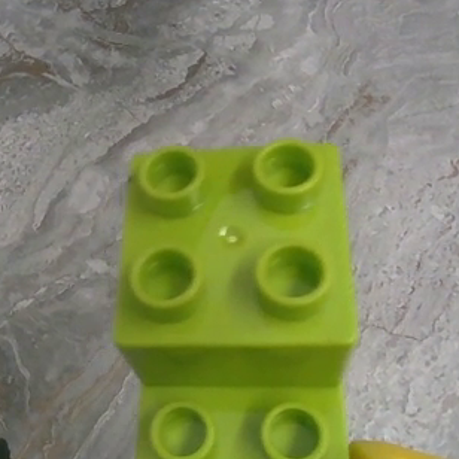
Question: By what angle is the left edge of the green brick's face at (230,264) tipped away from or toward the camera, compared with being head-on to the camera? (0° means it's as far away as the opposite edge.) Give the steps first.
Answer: Normal (right, down, forward): (-0.05, -0.45, -0.89)
Result: away by 3 degrees

